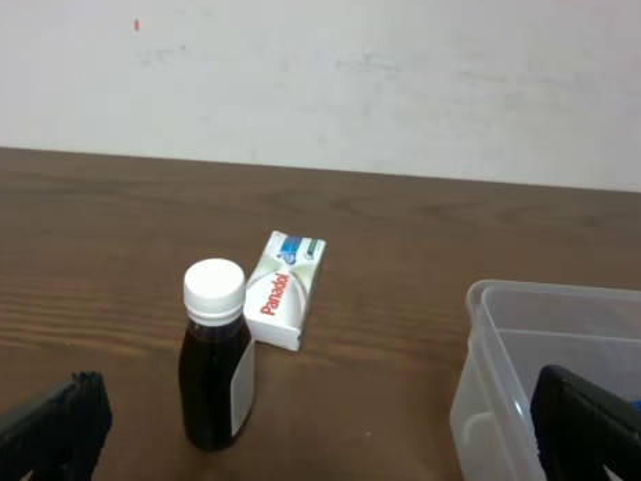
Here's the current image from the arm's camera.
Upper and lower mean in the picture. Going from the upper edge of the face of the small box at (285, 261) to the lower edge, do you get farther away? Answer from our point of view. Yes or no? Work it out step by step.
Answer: Normal (right, down, forward): x=0.15, y=-0.83, z=-0.54
Result: no
